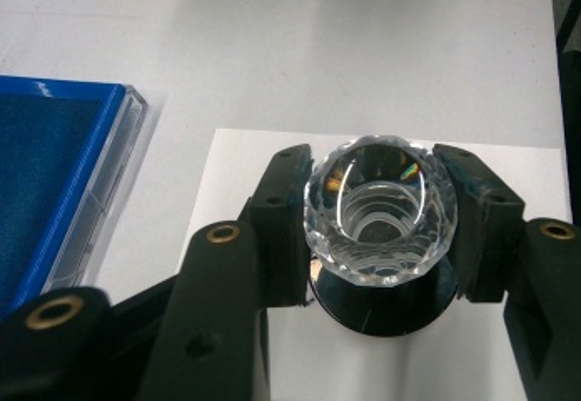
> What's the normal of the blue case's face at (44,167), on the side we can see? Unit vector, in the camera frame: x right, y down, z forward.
x=-0.24, y=-0.35, z=-0.90
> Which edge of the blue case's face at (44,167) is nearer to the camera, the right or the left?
The right edge.
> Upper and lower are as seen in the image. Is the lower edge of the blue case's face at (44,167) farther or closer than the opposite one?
Closer.
